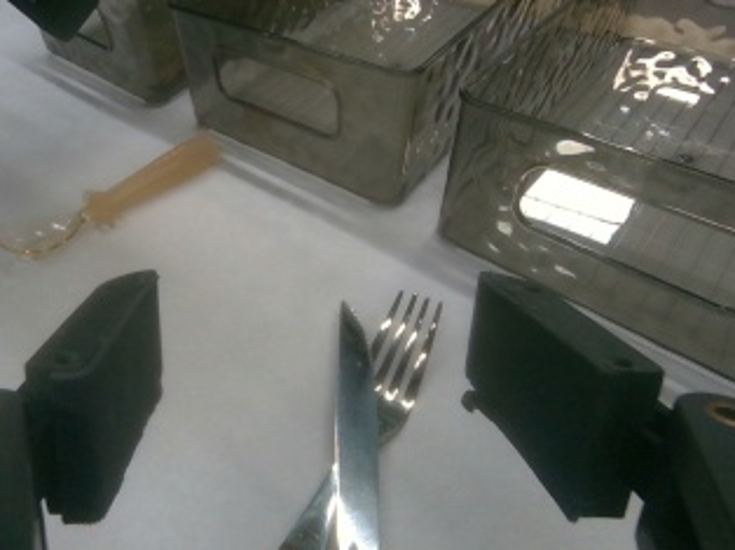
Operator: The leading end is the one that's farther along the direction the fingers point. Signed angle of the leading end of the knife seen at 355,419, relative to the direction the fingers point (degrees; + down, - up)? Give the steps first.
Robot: Ends: upper 353,302; lower 356,549
Axis, lower to upper (right, down, forward): [-0.03, -0.76, 0.65]
Fingers: [-0.19, -0.30, 0.93]
Result: -32
